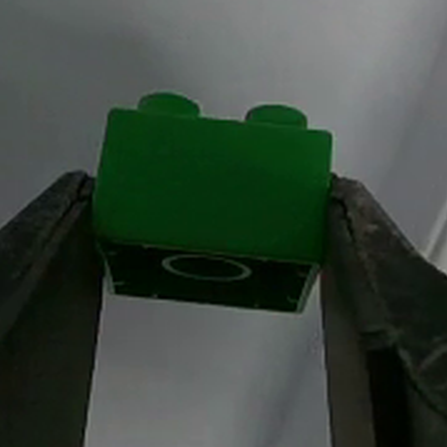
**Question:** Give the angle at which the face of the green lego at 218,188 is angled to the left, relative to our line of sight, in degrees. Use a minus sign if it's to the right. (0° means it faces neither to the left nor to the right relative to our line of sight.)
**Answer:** -1

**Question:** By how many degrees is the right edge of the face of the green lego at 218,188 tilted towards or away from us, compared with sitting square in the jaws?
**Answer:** 3 deg away.

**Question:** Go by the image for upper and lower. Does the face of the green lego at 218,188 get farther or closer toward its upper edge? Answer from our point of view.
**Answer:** Farther.

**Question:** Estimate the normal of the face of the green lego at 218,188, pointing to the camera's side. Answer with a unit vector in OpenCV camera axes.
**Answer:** (0.02, -0.22, -0.97)

